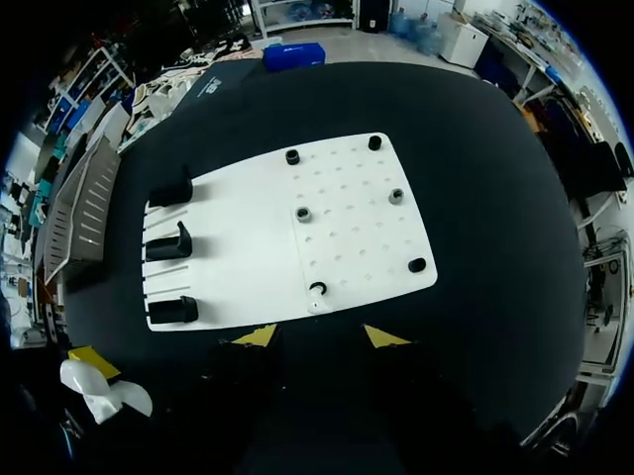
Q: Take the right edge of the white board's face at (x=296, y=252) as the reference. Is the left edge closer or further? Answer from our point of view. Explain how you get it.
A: Normal (right, down, forward): (-0.09, -0.24, -0.97)
Result: Further
